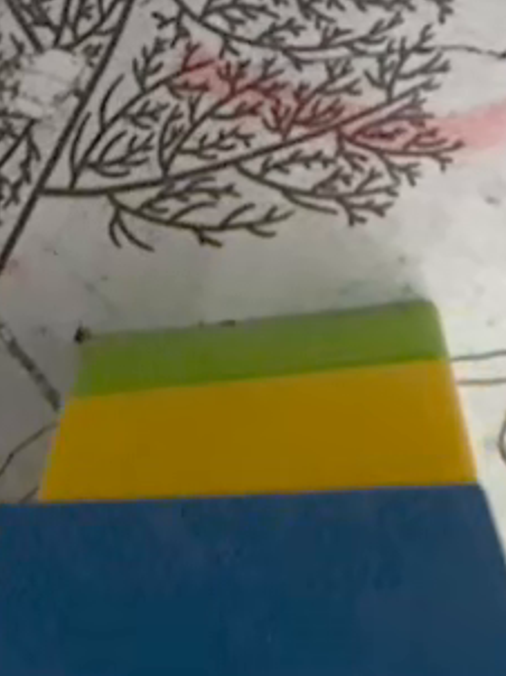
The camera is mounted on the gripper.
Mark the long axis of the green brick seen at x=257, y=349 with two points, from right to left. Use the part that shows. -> x=441, y=328 and x=73, y=369
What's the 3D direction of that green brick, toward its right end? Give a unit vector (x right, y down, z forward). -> x=0.99, y=-0.11, z=0.01
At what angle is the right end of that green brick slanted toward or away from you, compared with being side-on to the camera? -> Away from me by 1 deg.
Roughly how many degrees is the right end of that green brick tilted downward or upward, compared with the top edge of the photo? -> Upward by 6 deg.
